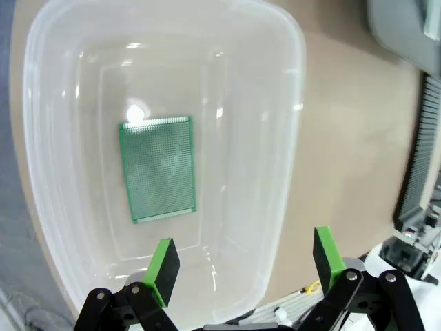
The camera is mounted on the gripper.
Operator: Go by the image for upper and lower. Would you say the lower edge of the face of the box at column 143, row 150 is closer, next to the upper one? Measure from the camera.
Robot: No
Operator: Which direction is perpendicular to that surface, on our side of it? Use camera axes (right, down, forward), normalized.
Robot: x=0.40, y=0.31, z=-0.86
